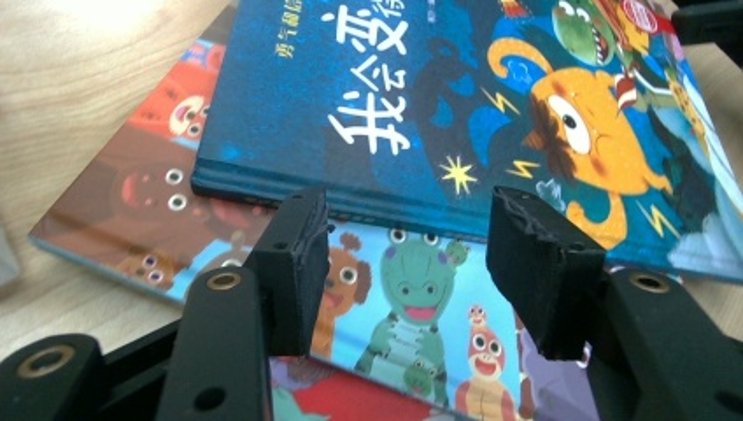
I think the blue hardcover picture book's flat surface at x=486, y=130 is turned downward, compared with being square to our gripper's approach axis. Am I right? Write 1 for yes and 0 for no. 0
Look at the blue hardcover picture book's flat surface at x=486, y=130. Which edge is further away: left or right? the right edge
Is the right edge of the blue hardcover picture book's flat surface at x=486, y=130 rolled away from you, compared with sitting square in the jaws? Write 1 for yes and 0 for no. 1
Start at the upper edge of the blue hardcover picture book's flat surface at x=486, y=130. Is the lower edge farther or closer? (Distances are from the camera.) closer
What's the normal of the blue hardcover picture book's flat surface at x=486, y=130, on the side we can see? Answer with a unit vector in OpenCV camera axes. (0.30, -0.40, -0.87)
